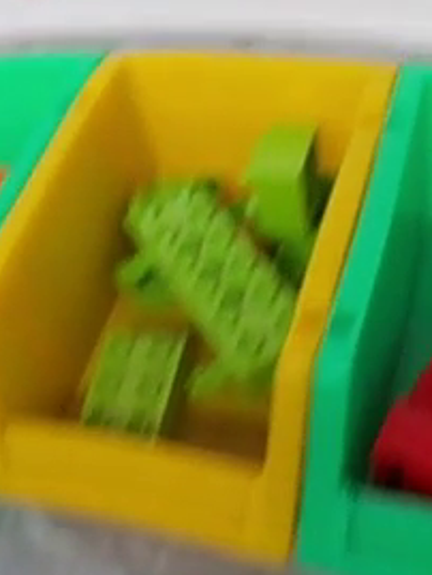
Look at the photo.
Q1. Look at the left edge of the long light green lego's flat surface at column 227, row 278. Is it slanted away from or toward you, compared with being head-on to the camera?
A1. away

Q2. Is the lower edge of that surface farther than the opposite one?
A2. no

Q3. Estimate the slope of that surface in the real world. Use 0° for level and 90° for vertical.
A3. 1°

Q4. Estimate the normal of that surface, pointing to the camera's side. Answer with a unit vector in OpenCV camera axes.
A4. (-0.23, -0.59, -0.77)

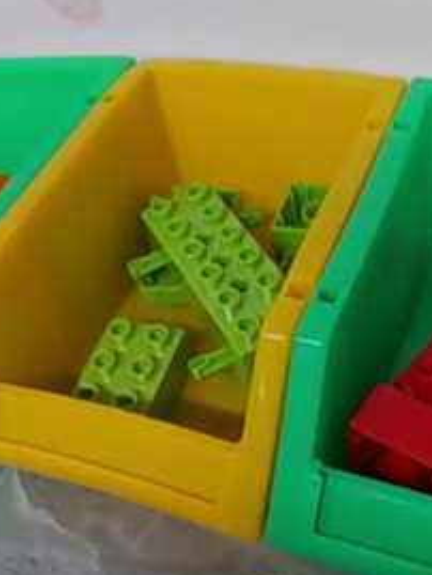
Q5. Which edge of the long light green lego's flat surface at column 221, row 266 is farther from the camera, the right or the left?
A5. left

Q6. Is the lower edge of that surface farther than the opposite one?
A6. no

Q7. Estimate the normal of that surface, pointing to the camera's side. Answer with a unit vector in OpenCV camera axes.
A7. (-0.20, -0.69, -0.70)

